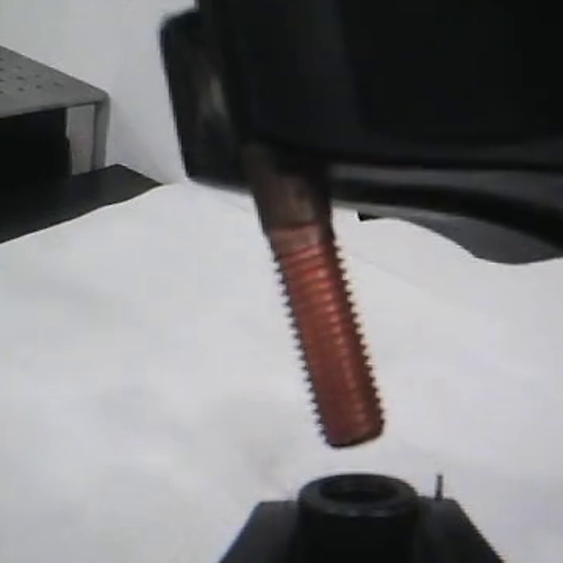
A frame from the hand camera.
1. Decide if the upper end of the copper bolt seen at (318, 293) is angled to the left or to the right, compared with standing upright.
to the left
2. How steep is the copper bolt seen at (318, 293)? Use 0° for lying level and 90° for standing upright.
51°
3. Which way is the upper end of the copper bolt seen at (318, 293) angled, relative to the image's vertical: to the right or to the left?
to the left
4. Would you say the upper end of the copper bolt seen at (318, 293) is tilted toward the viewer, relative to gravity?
no
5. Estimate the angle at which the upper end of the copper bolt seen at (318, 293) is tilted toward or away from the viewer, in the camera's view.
1° toward the viewer
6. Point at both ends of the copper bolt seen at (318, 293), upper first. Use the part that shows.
(276, 136) and (358, 443)
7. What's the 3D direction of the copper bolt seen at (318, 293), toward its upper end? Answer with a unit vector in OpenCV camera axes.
x=-0.26, y=-0.97, z=0.01
